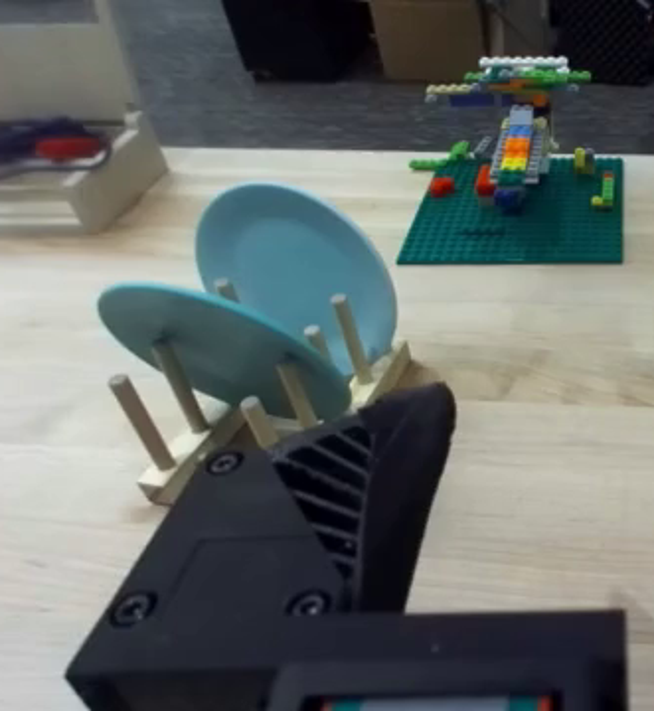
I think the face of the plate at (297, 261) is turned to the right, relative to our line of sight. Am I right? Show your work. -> Normal (right, down, forward): (-0.50, 0.50, -0.71)
Result: no
